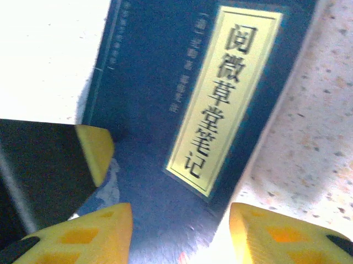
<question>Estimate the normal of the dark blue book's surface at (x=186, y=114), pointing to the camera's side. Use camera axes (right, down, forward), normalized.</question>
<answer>(-0.52, 0.07, -0.85)</answer>
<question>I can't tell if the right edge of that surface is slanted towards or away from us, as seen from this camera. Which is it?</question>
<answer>Towards.</answer>
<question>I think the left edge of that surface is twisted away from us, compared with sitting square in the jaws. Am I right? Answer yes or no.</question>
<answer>Yes.</answer>
